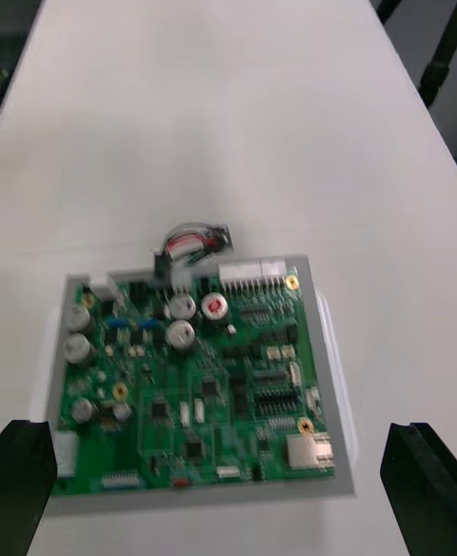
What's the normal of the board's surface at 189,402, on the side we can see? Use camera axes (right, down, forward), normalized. [-0.07, -0.43, -0.90]
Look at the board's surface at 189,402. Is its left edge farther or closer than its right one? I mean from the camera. Farther
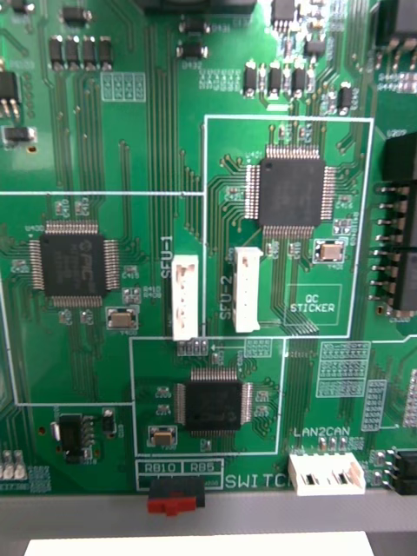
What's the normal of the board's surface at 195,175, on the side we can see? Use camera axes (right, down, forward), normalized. [0.05, 0.24, -0.97]
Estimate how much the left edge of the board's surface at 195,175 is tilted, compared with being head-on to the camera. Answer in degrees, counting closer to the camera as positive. 0
